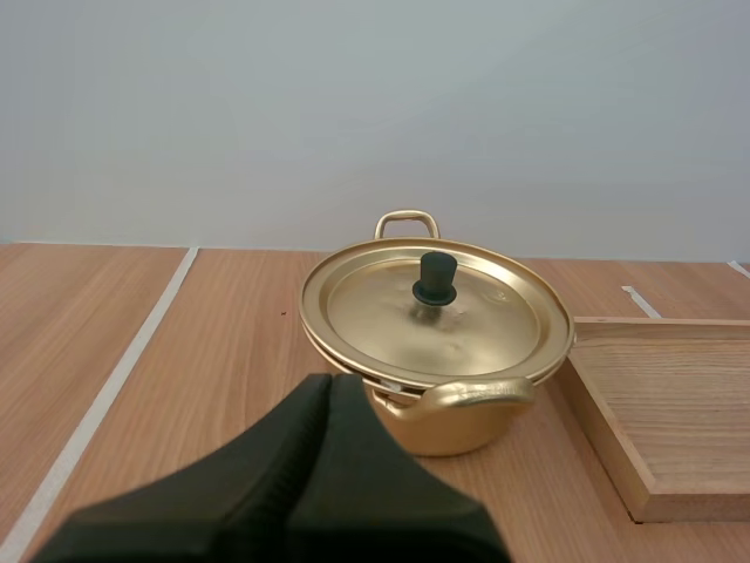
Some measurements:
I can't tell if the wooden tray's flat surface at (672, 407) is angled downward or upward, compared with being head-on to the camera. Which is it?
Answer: Upward
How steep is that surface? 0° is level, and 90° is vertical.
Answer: 0 degrees
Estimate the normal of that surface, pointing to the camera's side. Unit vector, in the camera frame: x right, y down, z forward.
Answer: (0.05, -0.86, -0.52)
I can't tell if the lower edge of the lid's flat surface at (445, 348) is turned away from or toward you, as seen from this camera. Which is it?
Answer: Toward me
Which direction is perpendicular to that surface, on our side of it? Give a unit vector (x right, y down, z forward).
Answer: (0.04, -0.86, -0.51)
